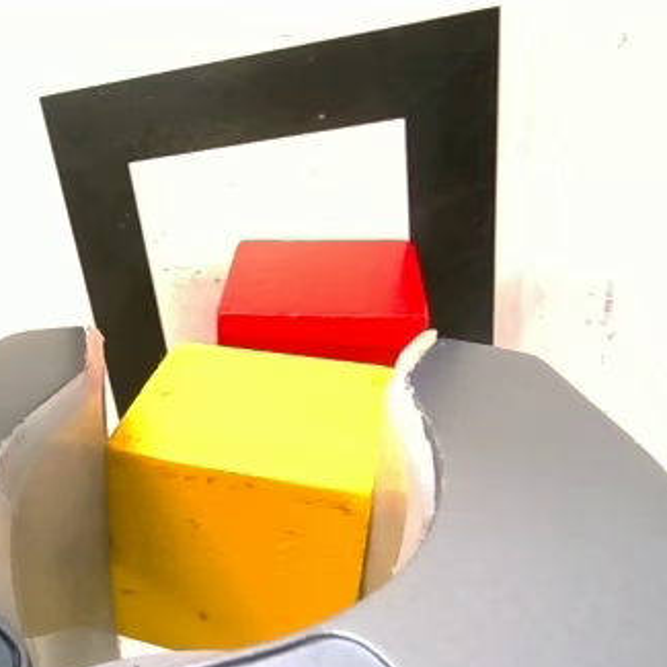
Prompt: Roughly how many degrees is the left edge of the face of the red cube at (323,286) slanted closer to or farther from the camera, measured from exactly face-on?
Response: Farther by 1 degree.

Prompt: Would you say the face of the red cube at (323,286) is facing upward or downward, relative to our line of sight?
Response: Up.

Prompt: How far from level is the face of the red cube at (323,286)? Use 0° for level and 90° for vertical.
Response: 90 degrees.

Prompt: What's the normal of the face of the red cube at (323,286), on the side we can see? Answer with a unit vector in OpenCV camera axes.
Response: x=0.00, y=-0.89, z=-0.45

